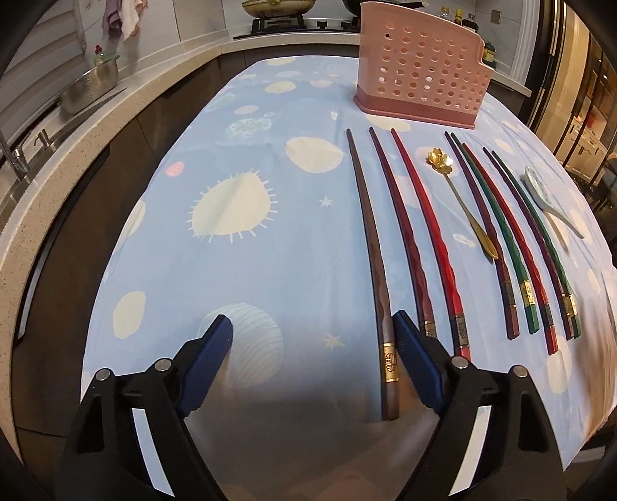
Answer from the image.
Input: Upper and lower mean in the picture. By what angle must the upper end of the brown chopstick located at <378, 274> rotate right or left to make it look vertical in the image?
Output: Turn it right by 8 degrees.
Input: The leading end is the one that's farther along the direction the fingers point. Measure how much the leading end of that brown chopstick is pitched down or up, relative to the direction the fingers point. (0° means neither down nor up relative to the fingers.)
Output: Up by 42 degrees.
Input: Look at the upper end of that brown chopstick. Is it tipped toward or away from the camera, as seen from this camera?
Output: Away.
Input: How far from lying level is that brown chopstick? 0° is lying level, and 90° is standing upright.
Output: 0 degrees.
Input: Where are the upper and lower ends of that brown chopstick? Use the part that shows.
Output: <347, 129> and <391, 420>
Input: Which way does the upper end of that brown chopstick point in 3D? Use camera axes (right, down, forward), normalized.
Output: x=0.00, y=-0.84, z=0.54
